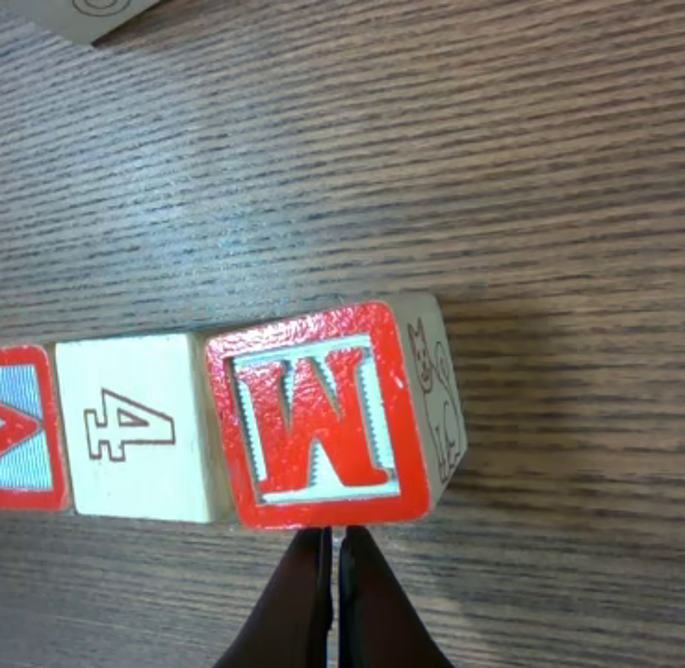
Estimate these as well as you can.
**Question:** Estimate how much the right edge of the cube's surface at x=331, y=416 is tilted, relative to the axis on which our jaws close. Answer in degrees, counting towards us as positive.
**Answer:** 20

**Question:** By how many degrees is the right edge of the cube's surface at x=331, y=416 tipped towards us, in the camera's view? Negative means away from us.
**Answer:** 21

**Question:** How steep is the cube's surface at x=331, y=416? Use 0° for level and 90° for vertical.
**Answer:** 1 degree

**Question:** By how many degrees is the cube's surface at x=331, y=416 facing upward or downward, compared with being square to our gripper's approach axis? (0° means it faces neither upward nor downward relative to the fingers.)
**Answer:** 18 degrees up

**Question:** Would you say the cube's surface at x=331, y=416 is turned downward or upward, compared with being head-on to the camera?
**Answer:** Down

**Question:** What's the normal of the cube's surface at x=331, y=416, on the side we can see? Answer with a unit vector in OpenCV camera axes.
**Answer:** [-0.34, 0.11, -0.93]

